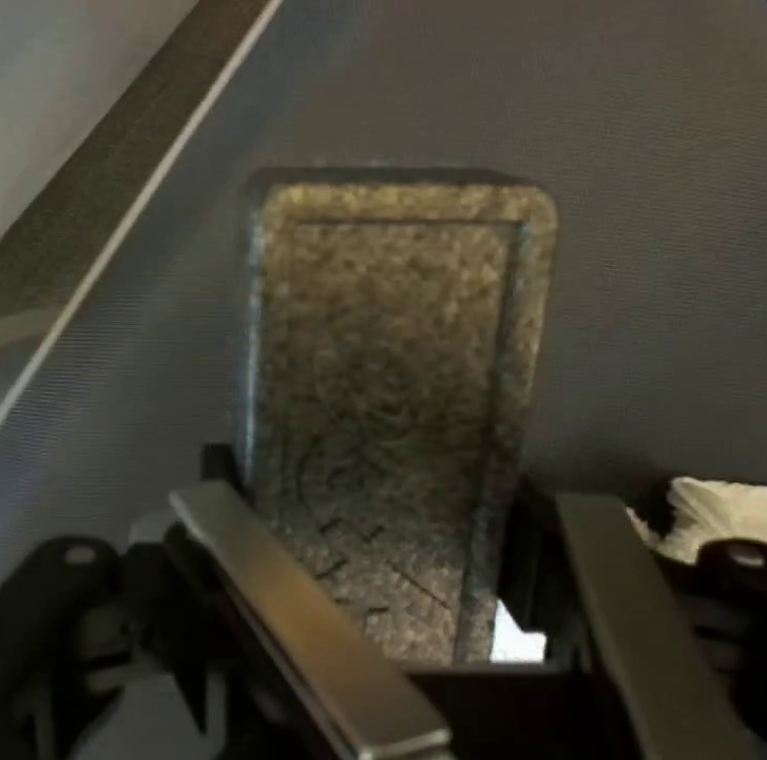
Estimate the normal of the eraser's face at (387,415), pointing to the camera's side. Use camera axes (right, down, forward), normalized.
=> [0.24, 0.27, -0.93]
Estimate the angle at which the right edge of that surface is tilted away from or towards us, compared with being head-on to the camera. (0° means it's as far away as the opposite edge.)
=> Away by 15 degrees.
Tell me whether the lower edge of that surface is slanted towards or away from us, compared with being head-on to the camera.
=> Away.
